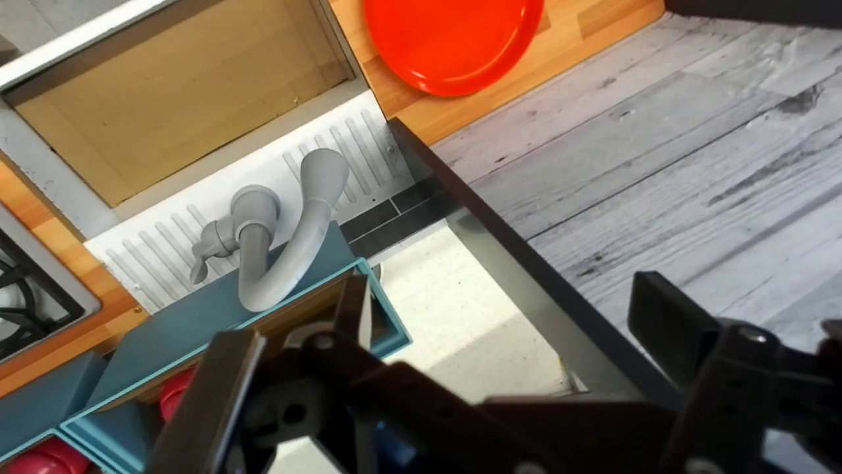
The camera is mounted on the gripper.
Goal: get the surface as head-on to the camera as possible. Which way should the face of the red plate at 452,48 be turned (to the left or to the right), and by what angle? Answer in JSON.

{"turn": "left", "degrees": 18}

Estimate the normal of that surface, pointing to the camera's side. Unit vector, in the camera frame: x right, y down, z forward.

[0.26, 0.40, -0.88]

